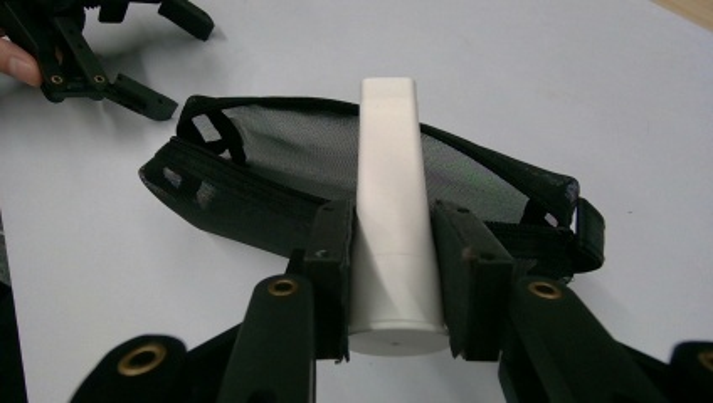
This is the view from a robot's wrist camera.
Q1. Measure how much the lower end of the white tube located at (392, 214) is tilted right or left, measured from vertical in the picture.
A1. Right by 2 degrees.

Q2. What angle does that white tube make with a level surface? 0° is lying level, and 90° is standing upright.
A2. 0 degrees.

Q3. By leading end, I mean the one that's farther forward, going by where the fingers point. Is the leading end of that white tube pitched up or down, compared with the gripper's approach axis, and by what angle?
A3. Up by 43 degrees.

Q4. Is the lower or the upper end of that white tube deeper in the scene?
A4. Upper.

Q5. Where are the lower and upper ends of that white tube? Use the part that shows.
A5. (398, 355) and (387, 78)

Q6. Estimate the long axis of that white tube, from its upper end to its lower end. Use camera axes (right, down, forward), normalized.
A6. x=-0.01, y=0.87, z=-0.48

